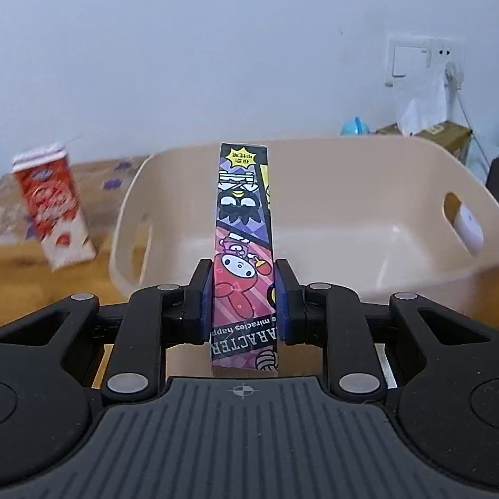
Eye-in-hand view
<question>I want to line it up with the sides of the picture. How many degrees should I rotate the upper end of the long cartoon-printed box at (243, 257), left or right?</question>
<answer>Turn it left by 1°.</answer>
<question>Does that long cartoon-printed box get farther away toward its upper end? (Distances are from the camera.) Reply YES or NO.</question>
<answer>YES</answer>
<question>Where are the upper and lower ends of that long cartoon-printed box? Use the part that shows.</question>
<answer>(245, 143) and (241, 370)</answer>
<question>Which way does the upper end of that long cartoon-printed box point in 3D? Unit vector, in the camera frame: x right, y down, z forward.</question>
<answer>x=0.01, y=-0.83, z=0.56</answer>
